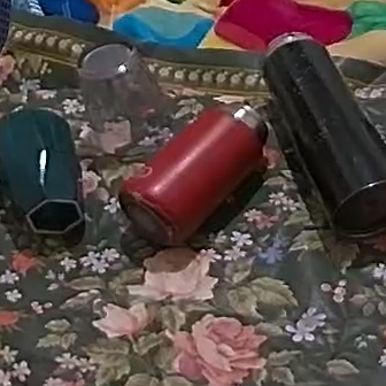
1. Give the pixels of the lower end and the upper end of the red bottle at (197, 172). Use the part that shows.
(138, 232) and (255, 111)
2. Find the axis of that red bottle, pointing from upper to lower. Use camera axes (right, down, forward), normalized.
x=-0.60, y=0.67, z=-0.43
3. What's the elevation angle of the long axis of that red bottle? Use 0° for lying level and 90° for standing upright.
3 degrees
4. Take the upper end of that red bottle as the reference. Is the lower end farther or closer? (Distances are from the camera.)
Closer
